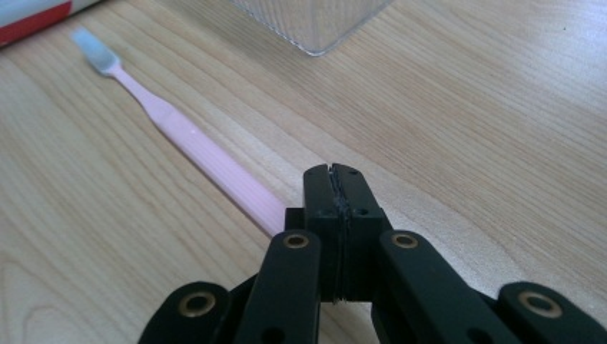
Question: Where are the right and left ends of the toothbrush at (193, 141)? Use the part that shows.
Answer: (284, 227) and (76, 31)

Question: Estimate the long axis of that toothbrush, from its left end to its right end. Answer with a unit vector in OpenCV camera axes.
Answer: [0.72, 0.59, -0.36]

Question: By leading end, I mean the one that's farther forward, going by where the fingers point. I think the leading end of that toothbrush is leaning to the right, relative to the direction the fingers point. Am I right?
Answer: no

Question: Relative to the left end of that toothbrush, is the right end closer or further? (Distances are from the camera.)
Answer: closer

